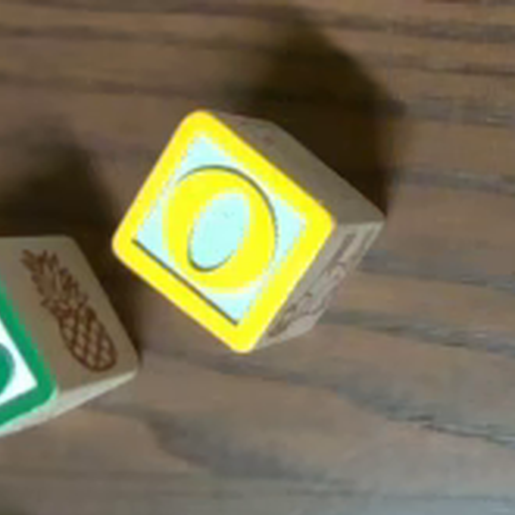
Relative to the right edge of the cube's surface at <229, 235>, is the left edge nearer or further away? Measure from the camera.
Further away.

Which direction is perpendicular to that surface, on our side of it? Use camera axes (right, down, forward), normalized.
(-0.38, 0.05, -0.92)

